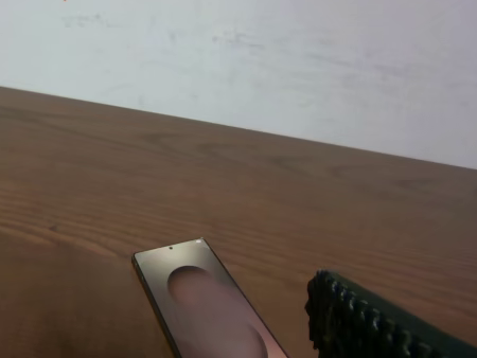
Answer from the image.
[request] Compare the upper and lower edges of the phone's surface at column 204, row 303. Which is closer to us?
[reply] Lower.
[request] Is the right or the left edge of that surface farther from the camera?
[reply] Right.
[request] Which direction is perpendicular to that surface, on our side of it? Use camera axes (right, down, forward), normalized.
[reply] [0.25, -0.81, -0.53]
